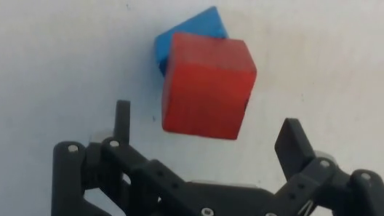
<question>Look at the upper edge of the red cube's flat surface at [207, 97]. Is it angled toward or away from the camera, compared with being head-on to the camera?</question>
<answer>Toward the camera.</answer>
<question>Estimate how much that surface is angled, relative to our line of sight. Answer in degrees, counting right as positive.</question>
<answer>4</answer>
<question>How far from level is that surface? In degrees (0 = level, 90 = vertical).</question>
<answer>2°.</answer>
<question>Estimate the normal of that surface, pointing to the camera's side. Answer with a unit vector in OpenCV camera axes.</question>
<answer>x=0.03, y=0.48, z=-0.88</answer>
